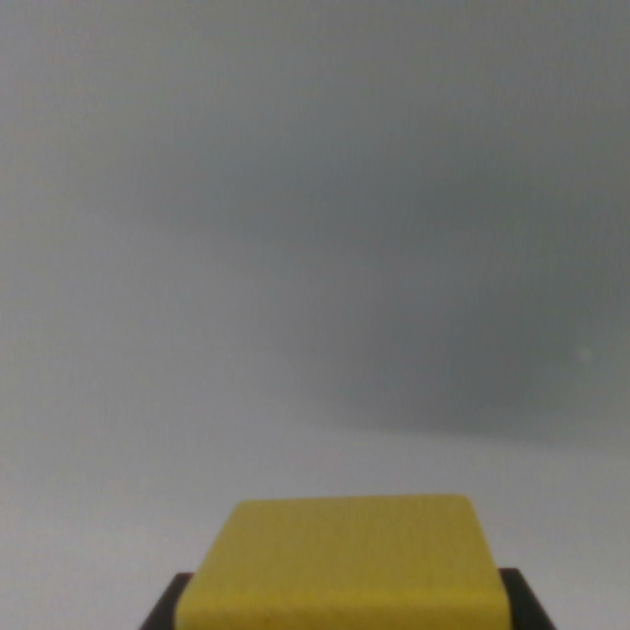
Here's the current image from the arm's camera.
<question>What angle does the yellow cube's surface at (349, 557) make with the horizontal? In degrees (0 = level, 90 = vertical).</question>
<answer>84°</answer>
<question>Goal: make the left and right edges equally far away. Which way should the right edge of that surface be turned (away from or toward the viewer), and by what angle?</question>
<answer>turn it 4° away from the viewer</answer>
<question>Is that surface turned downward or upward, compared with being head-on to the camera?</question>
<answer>upward</answer>
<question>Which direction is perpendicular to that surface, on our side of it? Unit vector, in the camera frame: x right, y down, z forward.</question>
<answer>(-0.04, -0.98, -0.18)</answer>
